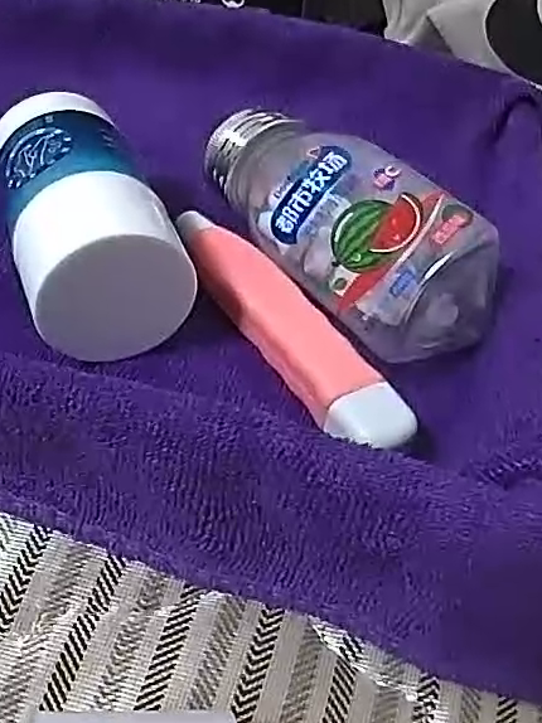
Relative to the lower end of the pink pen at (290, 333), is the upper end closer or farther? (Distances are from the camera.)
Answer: Farther.
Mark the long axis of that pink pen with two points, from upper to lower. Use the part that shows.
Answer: (180, 215) and (393, 456)
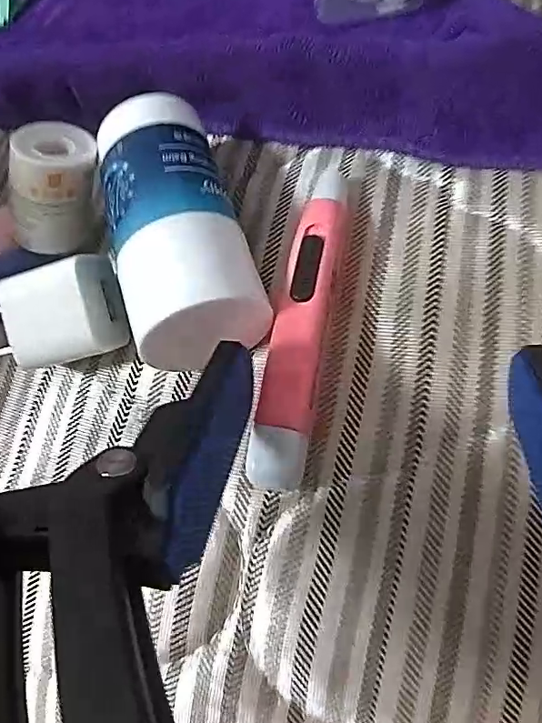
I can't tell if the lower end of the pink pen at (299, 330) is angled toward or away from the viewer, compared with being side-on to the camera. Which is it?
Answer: Toward.
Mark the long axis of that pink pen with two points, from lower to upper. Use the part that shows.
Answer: (267, 489) and (335, 171)
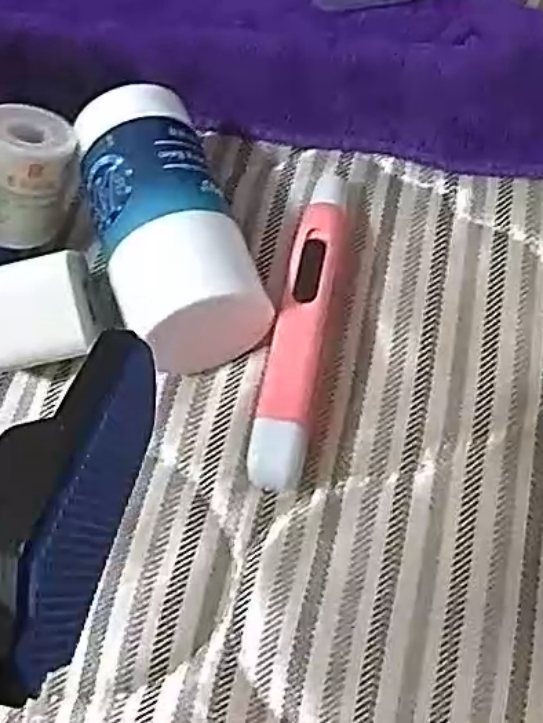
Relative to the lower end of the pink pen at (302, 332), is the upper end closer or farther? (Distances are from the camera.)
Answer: Farther.
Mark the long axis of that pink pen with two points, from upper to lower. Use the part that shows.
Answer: (338, 172) and (267, 491)
